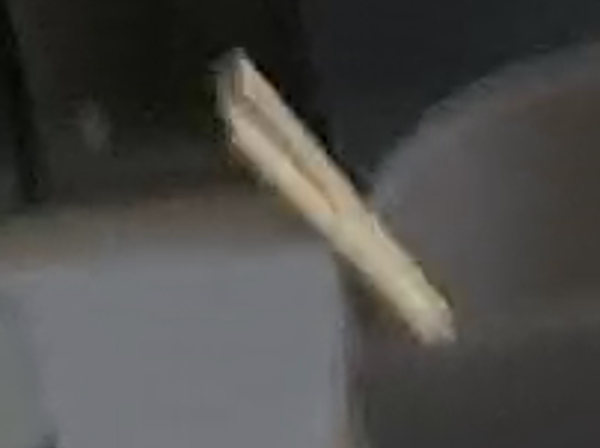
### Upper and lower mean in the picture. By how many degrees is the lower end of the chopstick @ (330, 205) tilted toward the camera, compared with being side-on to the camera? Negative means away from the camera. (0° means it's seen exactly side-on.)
-8

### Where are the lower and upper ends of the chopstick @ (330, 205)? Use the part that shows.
(449, 340) and (210, 72)

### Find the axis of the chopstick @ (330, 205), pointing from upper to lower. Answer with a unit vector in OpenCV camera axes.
[0.66, 0.74, 0.13]

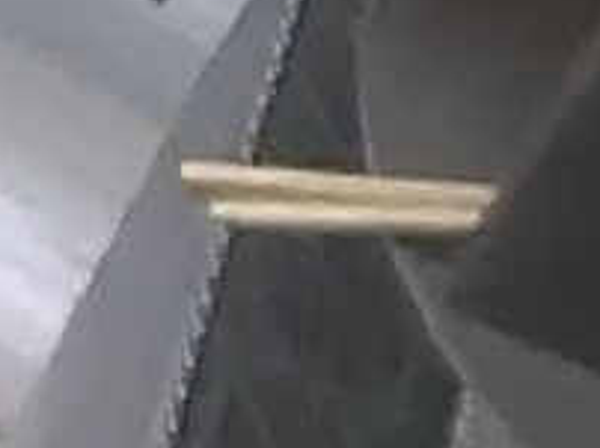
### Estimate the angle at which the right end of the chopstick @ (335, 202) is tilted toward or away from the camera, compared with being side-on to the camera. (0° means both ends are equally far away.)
Toward by 8 degrees.

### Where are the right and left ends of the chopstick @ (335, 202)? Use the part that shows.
(494, 214) and (178, 189)

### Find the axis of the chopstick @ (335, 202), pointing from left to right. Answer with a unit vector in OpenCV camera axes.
[0.99, 0.06, -0.16]

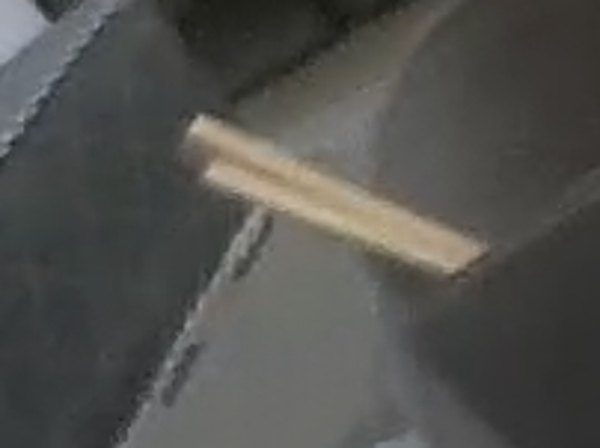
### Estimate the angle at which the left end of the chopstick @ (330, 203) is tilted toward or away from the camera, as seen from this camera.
Toward by 5 degrees.

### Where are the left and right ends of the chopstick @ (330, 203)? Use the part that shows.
(182, 138) and (478, 267)

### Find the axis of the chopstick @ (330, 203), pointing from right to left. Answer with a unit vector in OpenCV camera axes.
[-0.92, -0.39, -0.08]

